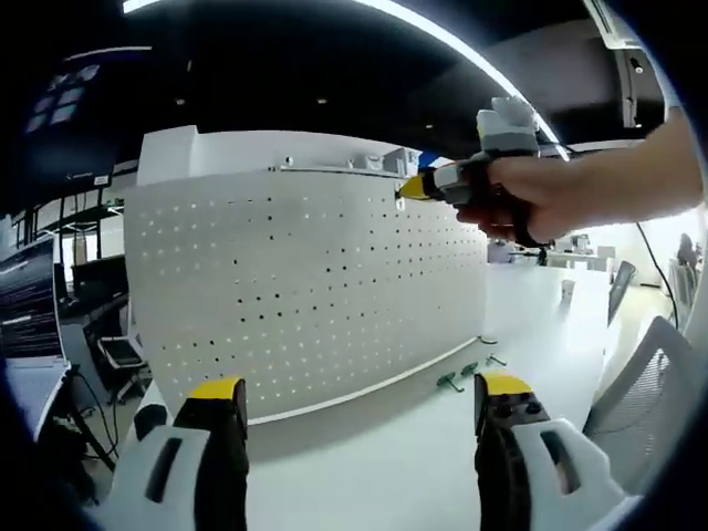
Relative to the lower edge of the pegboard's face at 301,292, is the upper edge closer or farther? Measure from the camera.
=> closer
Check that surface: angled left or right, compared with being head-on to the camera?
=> right
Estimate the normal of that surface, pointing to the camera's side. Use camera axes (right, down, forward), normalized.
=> [0.46, 0.07, -0.88]
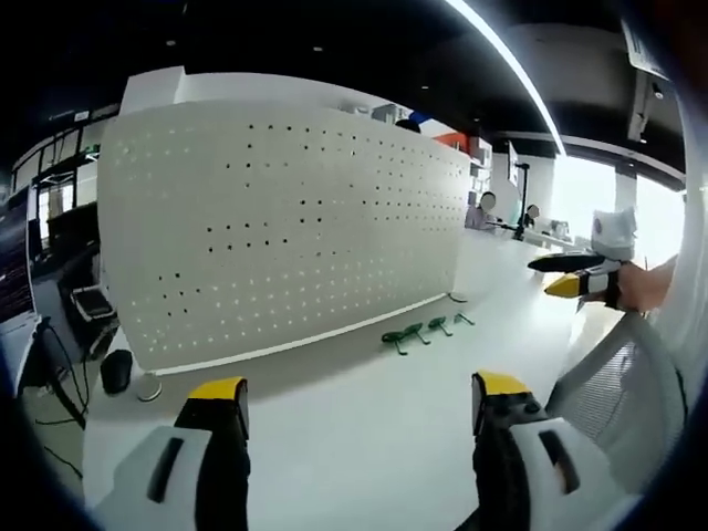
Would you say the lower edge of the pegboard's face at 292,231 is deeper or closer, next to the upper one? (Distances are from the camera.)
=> deeper
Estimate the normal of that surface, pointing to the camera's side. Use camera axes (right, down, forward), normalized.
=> [0.55, 0.29, -0.79]
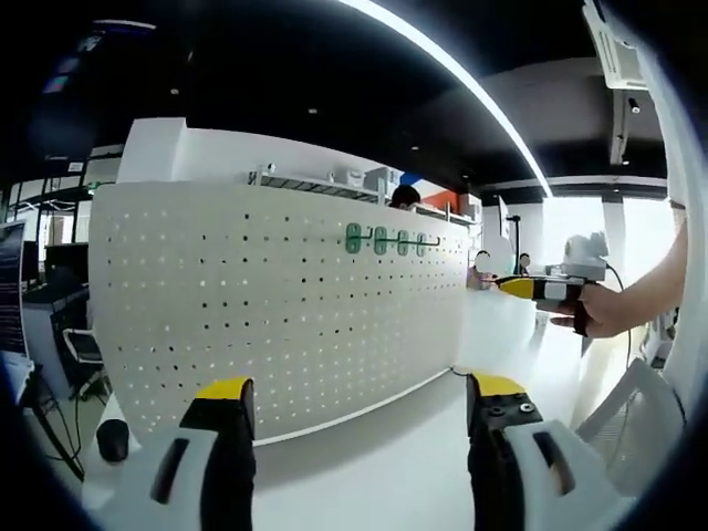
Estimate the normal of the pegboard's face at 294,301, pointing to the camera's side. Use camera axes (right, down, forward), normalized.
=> [0.56, 0.07, -0.82]
